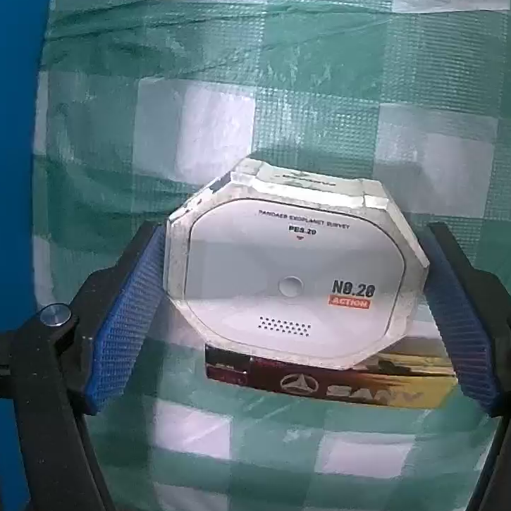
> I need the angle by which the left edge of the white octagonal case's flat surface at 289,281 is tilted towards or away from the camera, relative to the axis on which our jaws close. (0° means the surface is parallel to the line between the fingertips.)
4° away.
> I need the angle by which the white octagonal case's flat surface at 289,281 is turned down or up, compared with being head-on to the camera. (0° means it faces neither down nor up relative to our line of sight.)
29° down.
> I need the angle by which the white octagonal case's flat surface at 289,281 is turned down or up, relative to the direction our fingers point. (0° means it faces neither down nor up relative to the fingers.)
8° up.
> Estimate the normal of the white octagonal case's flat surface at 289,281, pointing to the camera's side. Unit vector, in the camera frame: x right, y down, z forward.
x=-0.15, y=0.42, z=-0.89
